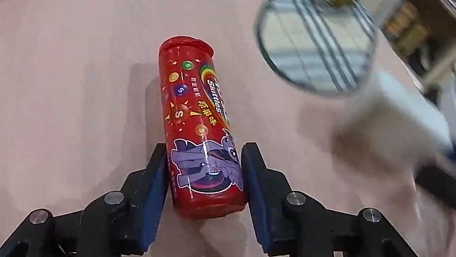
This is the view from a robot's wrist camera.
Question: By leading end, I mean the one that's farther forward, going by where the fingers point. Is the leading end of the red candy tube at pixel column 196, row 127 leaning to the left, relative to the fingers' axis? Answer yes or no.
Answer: Yes

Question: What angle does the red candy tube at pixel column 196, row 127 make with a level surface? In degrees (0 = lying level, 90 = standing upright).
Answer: 8 degrees

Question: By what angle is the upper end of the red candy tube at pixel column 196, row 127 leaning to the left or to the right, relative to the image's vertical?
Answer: To the left by 10 degrees

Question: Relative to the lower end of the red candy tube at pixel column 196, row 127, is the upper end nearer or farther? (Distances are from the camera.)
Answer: Farther

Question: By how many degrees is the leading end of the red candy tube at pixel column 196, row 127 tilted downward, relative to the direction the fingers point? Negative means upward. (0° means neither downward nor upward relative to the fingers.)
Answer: -35

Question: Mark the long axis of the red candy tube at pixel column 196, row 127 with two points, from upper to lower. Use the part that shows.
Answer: column 181, row 35 and column 212, row 217

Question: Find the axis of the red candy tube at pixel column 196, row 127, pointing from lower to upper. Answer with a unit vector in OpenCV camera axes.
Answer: (-0.21, -0.85, 0.48)

